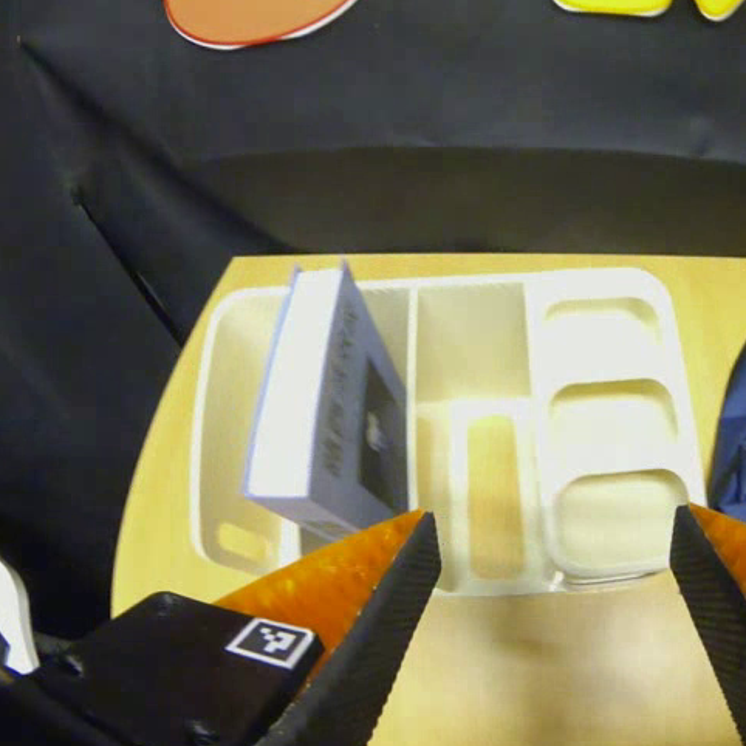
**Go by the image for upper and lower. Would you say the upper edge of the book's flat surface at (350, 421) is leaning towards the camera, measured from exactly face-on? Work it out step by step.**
Normal (right, down, forward): [0.95, -0.12, -0.29]
Result: Nope.

